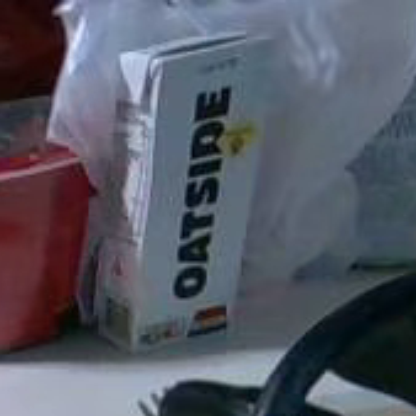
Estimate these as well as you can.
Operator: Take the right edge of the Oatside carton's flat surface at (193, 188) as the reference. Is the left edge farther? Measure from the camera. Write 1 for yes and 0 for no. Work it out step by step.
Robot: Normal (right, down, forward): x=0.53, y=0.25, z=-0.81
Result: 0
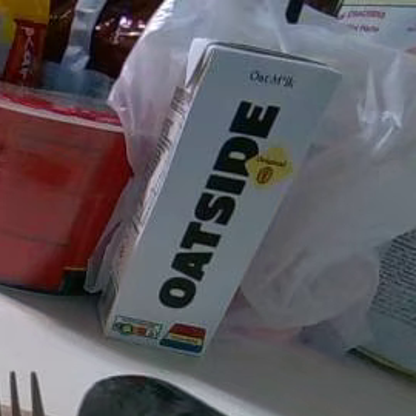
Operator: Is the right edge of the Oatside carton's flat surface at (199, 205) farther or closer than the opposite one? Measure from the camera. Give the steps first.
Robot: Normal (right, down, forward): x=0.19, y=0.30, z=-0.94
Result: farther
